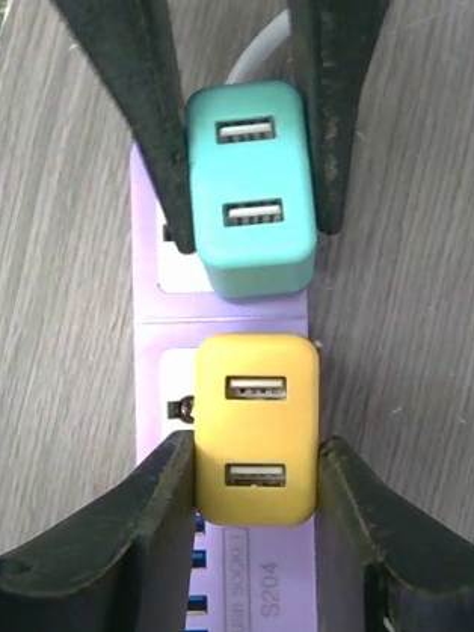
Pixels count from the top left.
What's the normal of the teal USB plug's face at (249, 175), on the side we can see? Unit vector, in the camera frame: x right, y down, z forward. x=-0.08, y=-0.11, z=-0.99
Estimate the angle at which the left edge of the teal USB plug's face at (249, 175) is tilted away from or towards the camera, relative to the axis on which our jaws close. 2° away.
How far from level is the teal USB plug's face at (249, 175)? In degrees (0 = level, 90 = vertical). 2°.
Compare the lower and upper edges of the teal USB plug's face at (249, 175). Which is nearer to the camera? Lower.
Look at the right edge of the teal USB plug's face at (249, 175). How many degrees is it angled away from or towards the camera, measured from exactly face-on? 4° towards.
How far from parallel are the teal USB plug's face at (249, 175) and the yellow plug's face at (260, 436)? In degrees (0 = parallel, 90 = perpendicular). 2°.
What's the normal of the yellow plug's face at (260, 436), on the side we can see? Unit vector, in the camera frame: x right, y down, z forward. x=-0.07, y=-0.08, z=-0.99
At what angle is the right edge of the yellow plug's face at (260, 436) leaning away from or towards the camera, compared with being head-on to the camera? 2° towards.
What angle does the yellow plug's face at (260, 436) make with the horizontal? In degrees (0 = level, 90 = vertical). 1°.
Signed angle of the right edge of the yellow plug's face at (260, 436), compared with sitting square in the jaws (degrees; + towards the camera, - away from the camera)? 2
